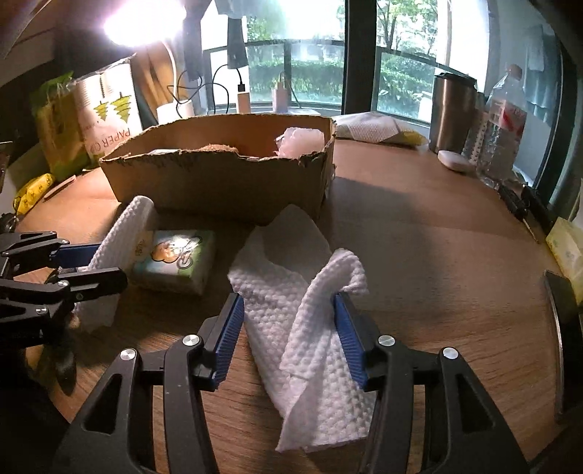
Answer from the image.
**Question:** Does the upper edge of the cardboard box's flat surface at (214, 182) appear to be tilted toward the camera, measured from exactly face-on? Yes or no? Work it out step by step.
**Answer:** Normal (right, down, forward): [-0.24, 0.75, -0.62]
Result: Yes

